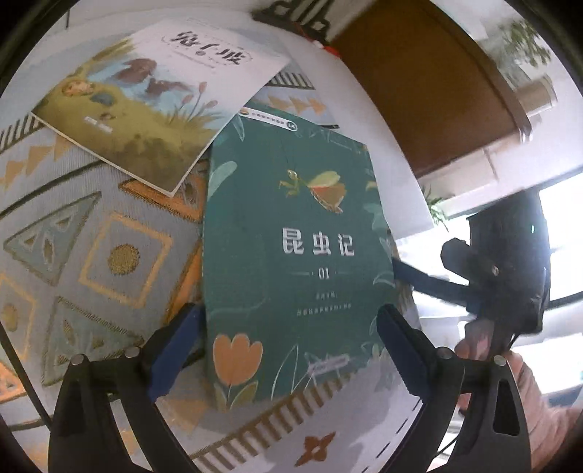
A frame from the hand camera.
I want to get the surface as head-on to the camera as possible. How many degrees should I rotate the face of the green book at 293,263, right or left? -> Turn it left by 31 deg.
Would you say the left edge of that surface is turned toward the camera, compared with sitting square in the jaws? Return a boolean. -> True
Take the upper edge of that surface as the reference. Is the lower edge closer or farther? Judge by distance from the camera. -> Closer.
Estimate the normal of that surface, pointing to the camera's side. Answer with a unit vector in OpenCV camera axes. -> x=0.50, y=-0.27, z=-0.82
